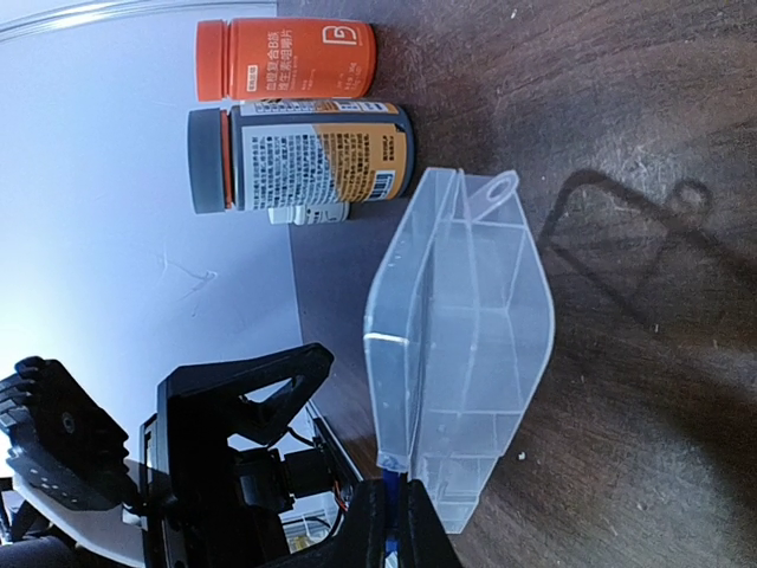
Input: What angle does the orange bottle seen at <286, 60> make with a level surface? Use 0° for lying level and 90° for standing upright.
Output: 88°.
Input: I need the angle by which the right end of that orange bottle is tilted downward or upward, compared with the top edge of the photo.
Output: 2° upward.
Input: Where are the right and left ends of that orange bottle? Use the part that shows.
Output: <375, 61> and <196, 67>
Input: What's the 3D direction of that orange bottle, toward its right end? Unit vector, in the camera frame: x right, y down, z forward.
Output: [0.94, -0.14, 0.31]
